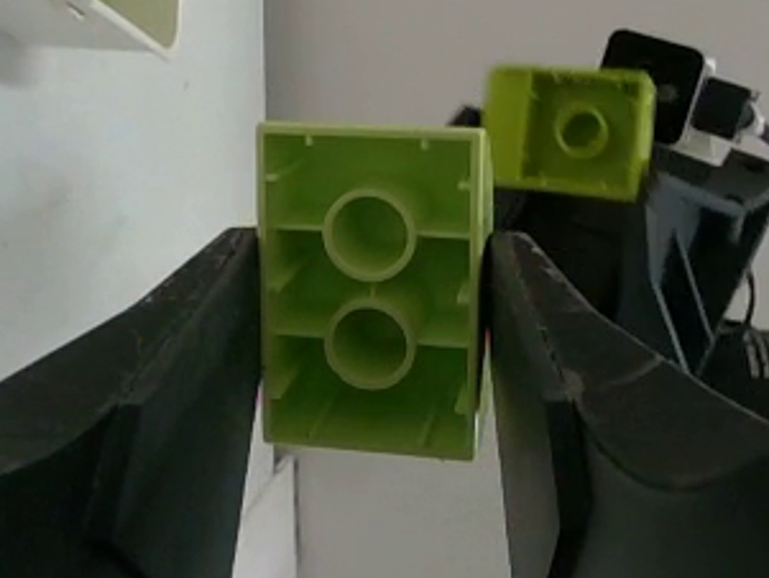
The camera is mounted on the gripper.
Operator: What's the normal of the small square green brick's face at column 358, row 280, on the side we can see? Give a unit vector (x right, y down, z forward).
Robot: x=-0.18, y=0.17, z=-0.97
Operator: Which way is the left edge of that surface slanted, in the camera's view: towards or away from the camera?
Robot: Away
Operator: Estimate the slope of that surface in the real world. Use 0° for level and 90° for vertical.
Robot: 88 degrees
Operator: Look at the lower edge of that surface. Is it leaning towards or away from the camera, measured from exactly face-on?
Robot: Away
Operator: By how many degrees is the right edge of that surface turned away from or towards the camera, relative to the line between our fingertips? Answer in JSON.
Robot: {"direction": "towards", "degrees": 8}
